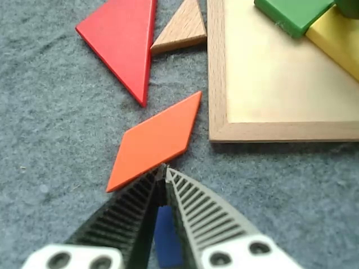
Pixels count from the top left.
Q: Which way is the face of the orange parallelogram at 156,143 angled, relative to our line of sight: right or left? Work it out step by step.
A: Normal (right, down, forward): [-0.11, -0.22, -0.97]
Result: Left.
